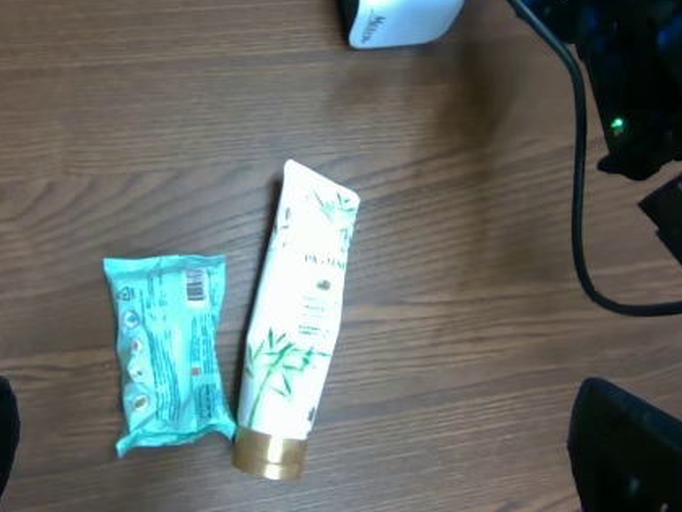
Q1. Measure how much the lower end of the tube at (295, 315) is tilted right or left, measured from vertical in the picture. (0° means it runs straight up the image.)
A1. 10 degrees left

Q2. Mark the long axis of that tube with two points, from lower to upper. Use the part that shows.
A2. (265, 477) and (321, 166)

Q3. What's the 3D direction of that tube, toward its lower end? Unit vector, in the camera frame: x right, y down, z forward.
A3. [-0.16, 0.97, -0.20]

